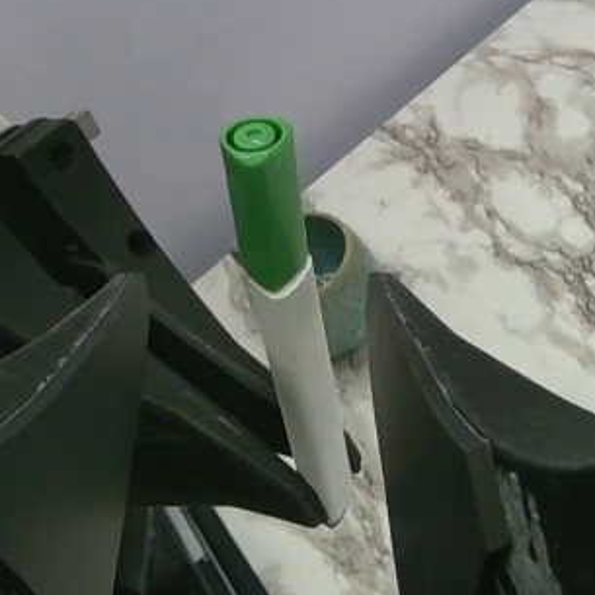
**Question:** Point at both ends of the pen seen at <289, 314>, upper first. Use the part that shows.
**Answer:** <246, 119> and <335, 523>

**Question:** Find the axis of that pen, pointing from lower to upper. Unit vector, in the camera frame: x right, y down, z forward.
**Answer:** (-0.14, -0.68, -0.72)

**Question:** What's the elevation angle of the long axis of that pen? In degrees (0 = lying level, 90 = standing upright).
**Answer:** 74 degrees

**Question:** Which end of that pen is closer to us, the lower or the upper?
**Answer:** upper

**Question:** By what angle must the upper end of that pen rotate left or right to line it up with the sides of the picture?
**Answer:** turn it 12 degrees right

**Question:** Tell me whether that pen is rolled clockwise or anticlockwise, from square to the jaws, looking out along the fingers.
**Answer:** anticlockwise

